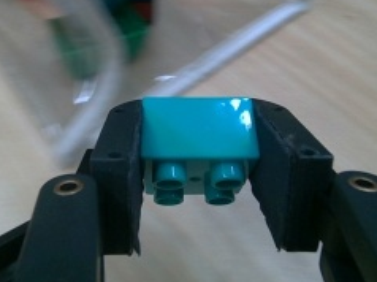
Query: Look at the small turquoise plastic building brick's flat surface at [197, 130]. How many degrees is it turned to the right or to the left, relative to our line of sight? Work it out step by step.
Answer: Normal (right, down, forward): [0.06, -0.42, -0.91]
Result: Right by 5 deg
